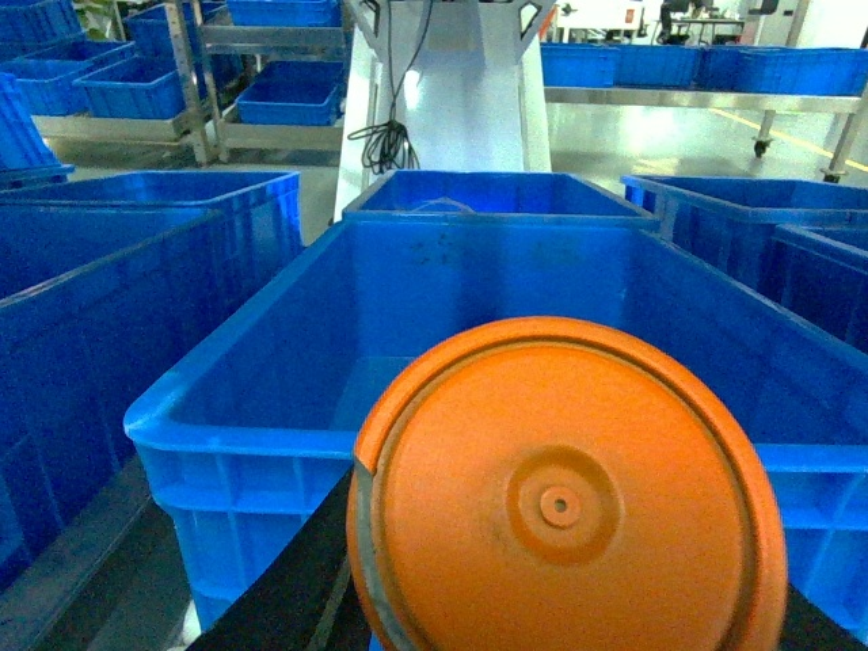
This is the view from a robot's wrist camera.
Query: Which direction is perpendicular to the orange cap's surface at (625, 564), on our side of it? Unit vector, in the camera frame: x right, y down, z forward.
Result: x=-0.06, y=-0.17, z=-0.98
